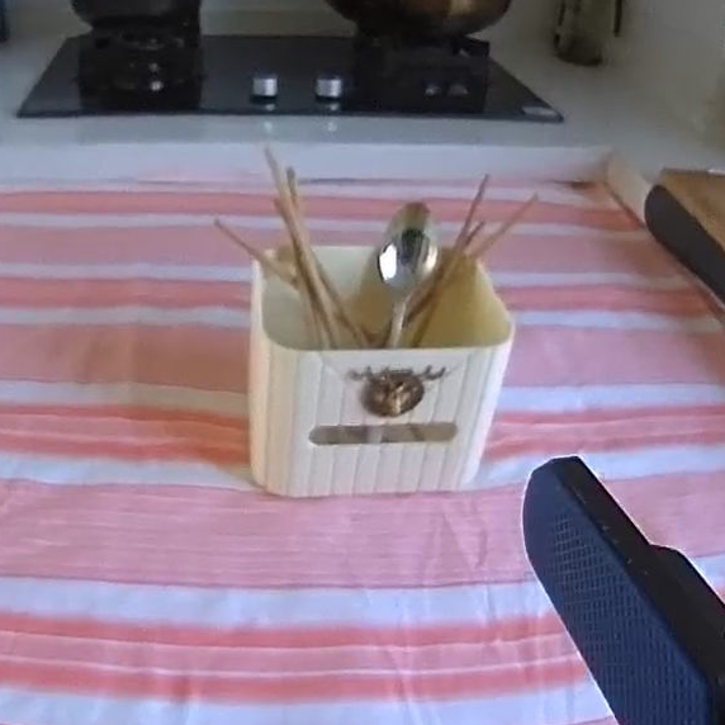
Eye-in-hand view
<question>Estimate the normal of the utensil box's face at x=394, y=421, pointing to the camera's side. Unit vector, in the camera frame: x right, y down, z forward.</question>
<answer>(0.15, 0.61, -0.78)</answer>
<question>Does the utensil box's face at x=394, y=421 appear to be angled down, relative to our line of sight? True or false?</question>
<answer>true</answer>
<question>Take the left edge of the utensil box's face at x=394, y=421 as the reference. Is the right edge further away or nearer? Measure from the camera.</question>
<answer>further away</answer>
